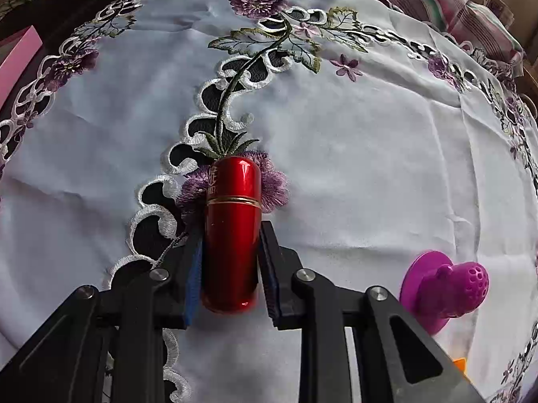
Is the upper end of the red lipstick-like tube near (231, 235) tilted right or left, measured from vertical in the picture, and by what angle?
right by 3°
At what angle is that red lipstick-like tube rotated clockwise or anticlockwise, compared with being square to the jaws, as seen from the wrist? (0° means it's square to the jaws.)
clockwise by 4°
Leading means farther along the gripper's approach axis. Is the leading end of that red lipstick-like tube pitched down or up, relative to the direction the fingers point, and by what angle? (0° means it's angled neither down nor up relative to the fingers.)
up by 58°
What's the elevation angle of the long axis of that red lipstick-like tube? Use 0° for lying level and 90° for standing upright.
10°
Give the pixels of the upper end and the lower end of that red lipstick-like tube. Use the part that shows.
(235, 156) and (226, 313)
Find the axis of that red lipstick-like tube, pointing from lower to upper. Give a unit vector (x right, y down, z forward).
x=0.02, y=-0.99, z=0.15
